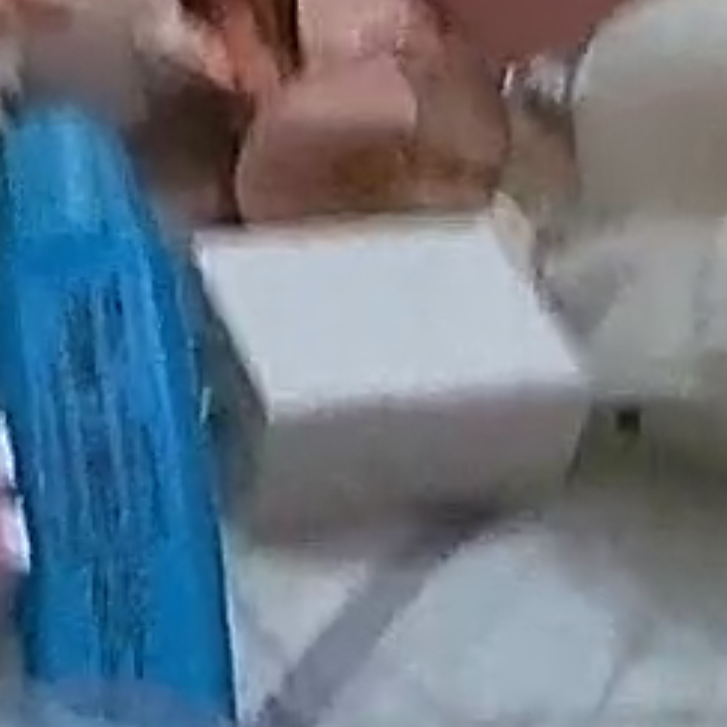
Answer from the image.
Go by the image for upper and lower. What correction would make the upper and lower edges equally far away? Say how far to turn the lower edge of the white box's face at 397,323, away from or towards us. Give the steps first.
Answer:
Normal (right, down, forward): [0.25, -0.75, -0.62]
Result: turn it 52 degrees away from us
